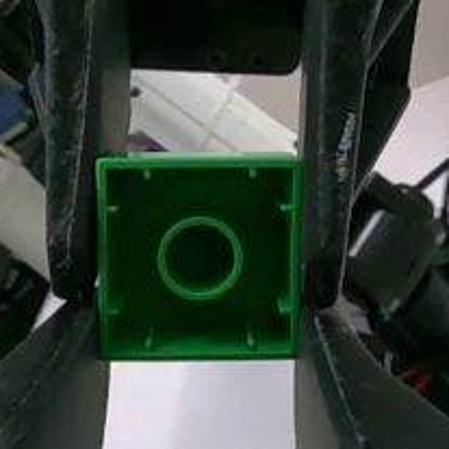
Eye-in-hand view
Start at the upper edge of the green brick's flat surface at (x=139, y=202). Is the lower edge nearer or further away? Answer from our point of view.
further away

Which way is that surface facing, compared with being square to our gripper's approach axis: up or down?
up

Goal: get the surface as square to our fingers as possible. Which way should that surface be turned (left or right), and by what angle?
turn it left by 8°

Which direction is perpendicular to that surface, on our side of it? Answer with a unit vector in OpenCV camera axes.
[0.09, 0.20, -0.98]

